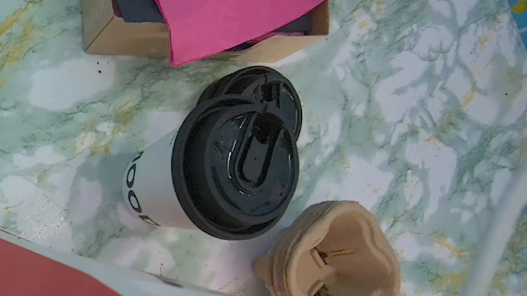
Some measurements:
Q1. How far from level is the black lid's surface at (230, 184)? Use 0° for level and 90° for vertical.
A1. 2°.

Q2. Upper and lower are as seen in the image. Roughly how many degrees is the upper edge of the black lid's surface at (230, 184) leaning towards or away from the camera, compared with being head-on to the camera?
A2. 7° away.

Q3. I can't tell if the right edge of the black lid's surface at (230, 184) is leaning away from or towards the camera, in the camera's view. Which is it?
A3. Away.

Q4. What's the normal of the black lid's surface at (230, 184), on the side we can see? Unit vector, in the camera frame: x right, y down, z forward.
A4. [0.69, -0.16, -0.71]

